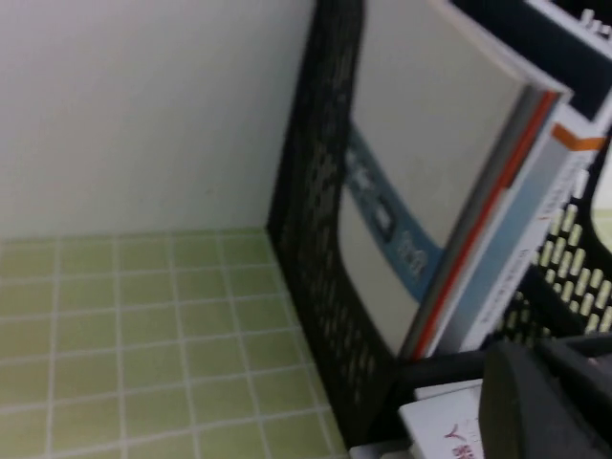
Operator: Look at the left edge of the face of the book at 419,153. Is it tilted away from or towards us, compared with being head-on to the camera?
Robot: away from us
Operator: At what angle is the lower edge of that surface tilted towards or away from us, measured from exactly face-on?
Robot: away from us by 3°
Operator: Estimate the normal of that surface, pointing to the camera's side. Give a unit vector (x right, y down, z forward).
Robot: x=-0.94, y=0.08, z=-0.34
